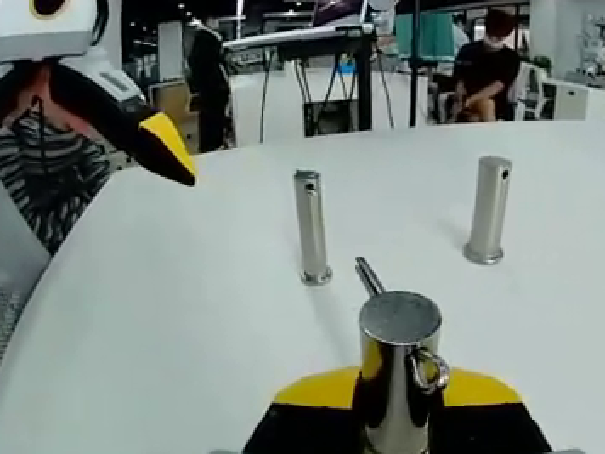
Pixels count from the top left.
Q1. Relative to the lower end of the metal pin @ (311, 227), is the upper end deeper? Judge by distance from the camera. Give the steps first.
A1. Ends: upper (306, 170); lower (317, 285)
Axis, lower to upper (right, down, forward): x=-0.09, y=-0.88, z=-0.47
Result: No.

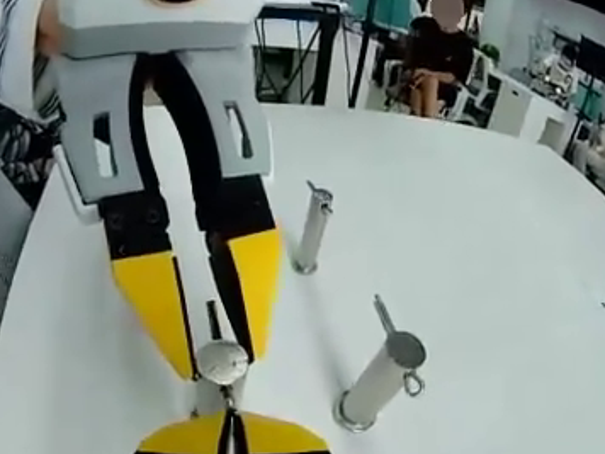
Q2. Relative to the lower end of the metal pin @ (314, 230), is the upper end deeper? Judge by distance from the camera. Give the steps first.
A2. Ends: upper (325, 187); lower (301, 273)
Axis, lower to upper (right, down, forward): x=0.20, y=-0.77, z=-0.61
Result: No.

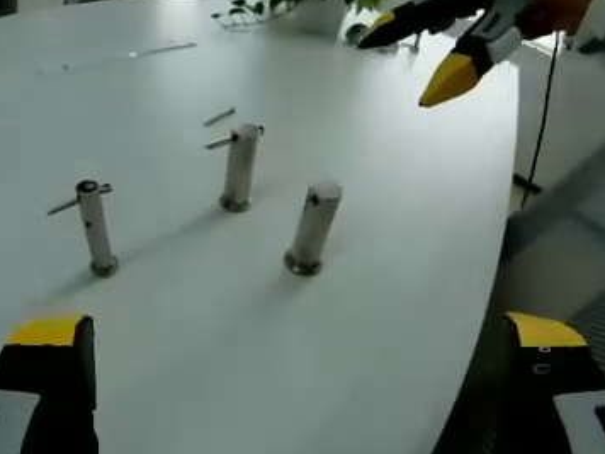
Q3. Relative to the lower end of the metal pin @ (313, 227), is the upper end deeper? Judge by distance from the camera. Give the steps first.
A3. Ends: upper (329, 180); lower (297, 273)
Axis, lower to upper (right, down, forward): x=0.23, y=-0.72, z=-0.66
Result: No.

